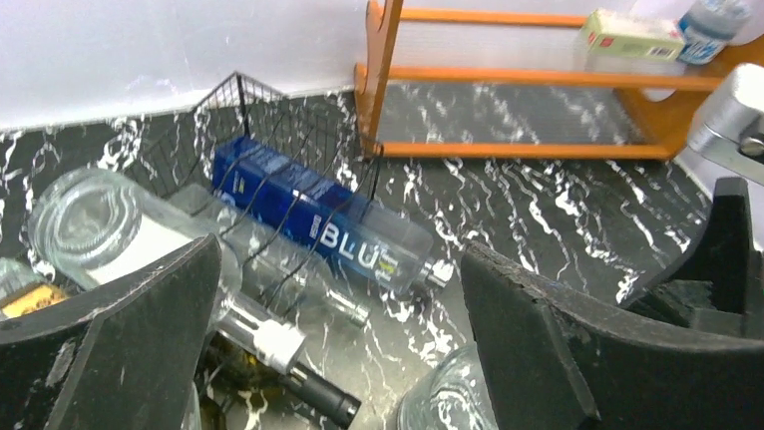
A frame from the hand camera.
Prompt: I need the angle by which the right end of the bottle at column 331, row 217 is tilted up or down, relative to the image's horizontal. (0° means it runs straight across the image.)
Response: down by 30 deg

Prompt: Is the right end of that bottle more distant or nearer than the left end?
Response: nearer

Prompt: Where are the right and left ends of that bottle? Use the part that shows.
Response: column 446, row 284 and column 215, row 151

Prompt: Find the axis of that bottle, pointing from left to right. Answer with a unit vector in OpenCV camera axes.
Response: x=0.86, y=0.48, z=-0.15

